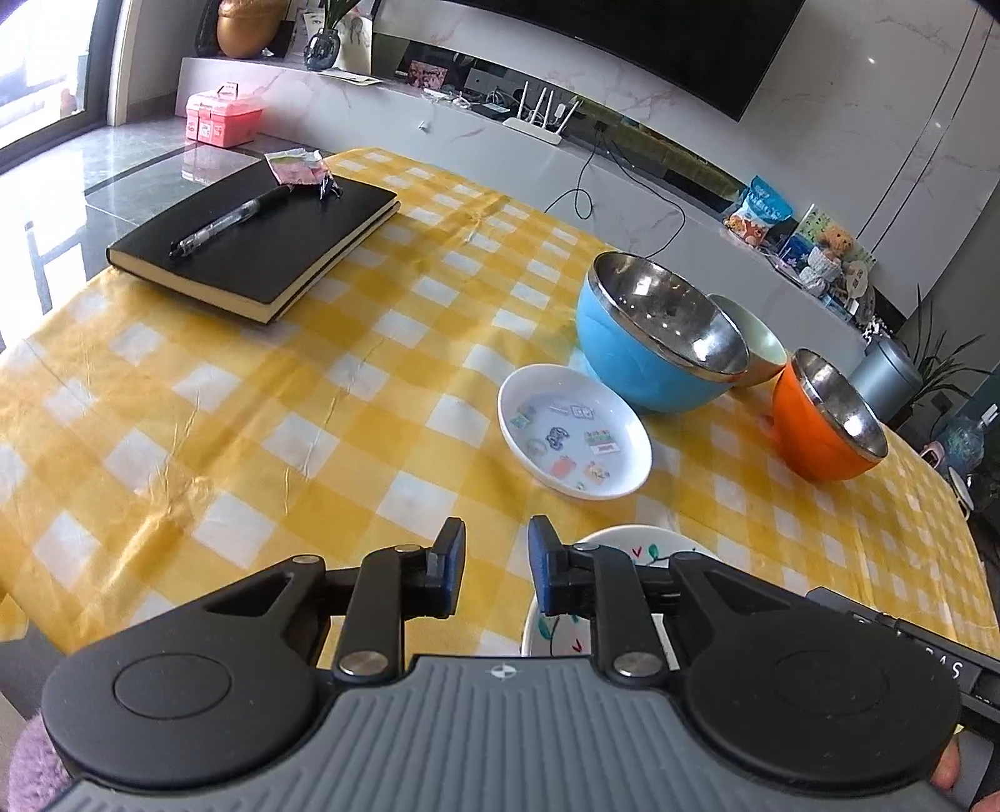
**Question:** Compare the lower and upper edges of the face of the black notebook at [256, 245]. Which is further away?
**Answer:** The upper edge.

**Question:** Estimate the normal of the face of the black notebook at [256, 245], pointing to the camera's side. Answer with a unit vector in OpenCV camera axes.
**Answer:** (0.37, -0.65, -0.66)

